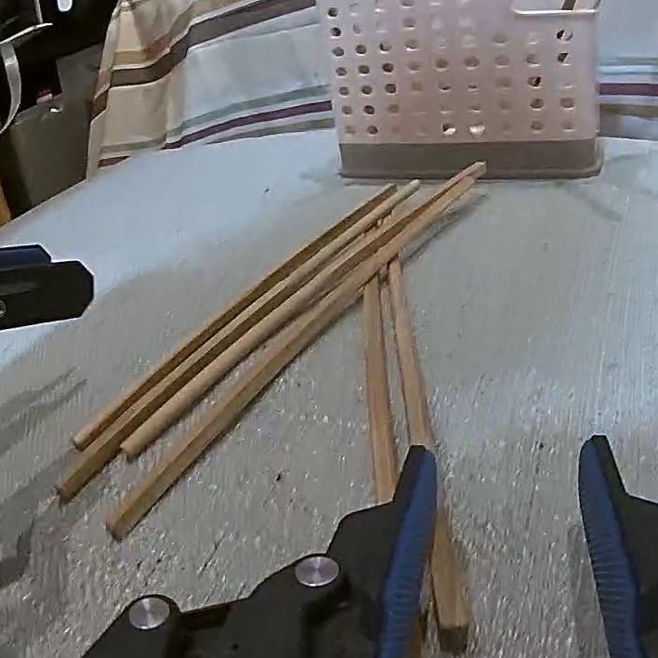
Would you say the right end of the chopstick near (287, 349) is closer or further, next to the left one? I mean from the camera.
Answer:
Further
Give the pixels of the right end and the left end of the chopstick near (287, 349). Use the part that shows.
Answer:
(477, 174) and (112, 535)
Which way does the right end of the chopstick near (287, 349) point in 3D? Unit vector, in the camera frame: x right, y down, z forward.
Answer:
x=0.56, y=-0.55, z=0.62
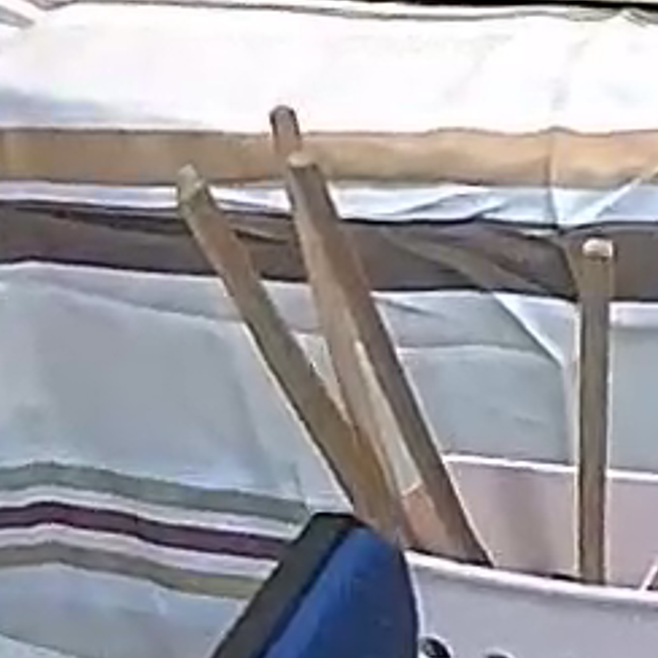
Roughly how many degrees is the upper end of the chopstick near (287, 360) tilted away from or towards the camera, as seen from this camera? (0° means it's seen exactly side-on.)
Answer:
25° towards the camera
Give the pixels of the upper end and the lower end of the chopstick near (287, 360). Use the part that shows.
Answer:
(178, 172) and (404, 543)
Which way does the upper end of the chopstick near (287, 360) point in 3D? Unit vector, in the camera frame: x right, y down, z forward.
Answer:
x=-0.47, y=-0.78, z=-0.41
